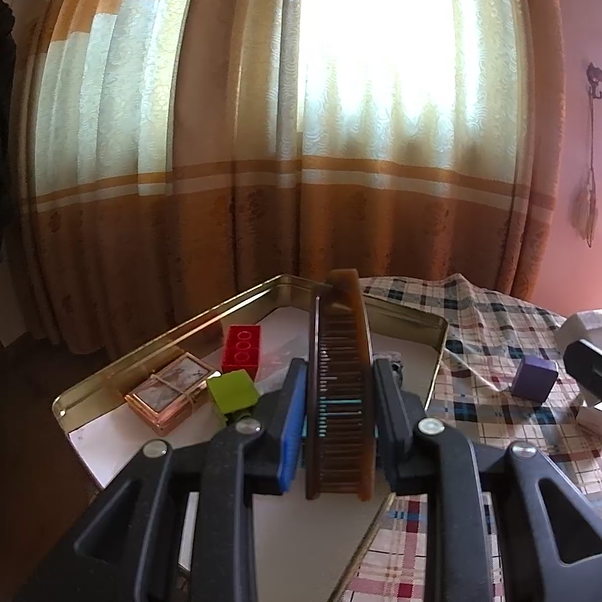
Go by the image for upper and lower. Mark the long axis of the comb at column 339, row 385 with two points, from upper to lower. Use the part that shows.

column 338, row 269 and column 341, row 500

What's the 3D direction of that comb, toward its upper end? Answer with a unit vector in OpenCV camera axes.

[0.06, -0.79, 0.60]

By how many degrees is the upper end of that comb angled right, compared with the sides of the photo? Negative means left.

-1

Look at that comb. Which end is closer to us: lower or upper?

Lower

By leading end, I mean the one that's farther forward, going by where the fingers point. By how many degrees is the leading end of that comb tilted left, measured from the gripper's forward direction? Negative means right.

1

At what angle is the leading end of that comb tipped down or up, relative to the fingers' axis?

35° up

